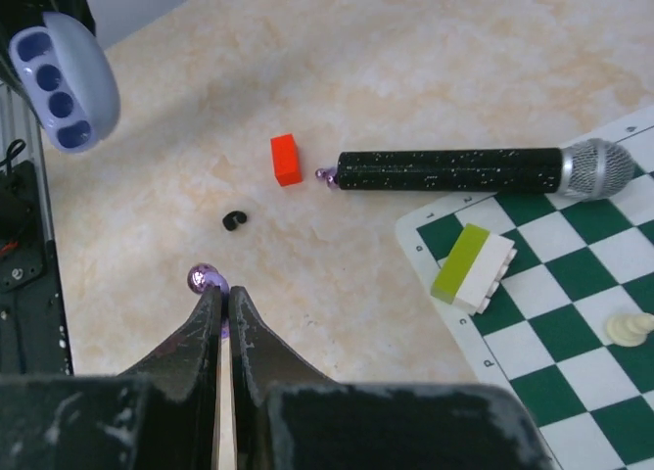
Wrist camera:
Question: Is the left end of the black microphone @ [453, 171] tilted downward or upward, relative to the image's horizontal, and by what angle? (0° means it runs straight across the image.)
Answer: 1 degree down

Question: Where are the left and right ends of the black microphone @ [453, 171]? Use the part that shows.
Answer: [317, 172] and [634, 169]

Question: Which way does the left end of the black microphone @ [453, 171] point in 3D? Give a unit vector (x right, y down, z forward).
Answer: (-0.97, -0.05, 0.24)

